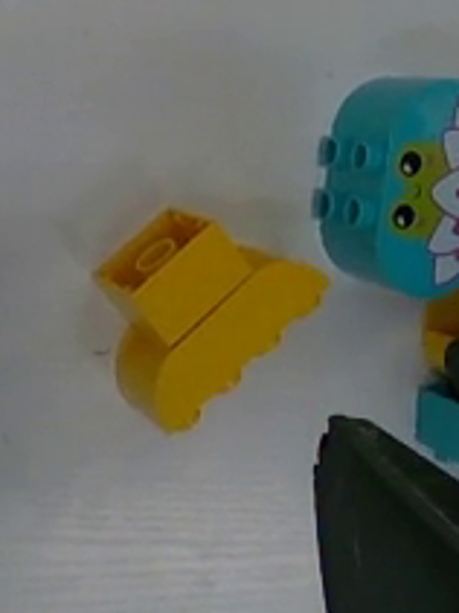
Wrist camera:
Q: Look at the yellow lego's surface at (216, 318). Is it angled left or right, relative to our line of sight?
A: Right.
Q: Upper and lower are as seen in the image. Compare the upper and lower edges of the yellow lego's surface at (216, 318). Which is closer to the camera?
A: The upper edge.
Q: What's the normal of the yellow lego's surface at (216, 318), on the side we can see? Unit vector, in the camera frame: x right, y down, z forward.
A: (0.43, 0.22, -0.87)
